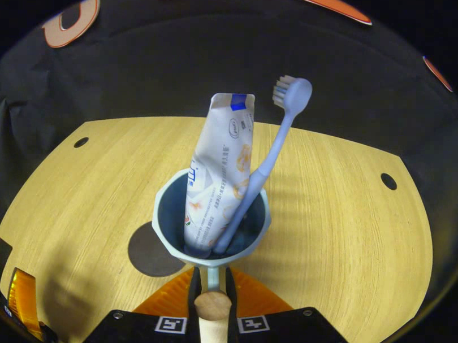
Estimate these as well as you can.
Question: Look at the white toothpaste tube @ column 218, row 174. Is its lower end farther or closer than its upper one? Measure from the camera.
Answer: farther

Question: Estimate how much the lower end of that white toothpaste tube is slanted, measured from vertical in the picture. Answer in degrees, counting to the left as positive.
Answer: 14

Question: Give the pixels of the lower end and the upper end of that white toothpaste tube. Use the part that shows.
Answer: column 196, row 256 and column 238, row 91

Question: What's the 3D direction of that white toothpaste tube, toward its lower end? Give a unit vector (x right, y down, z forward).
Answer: x=-0.23, y=0.92, z=0.31

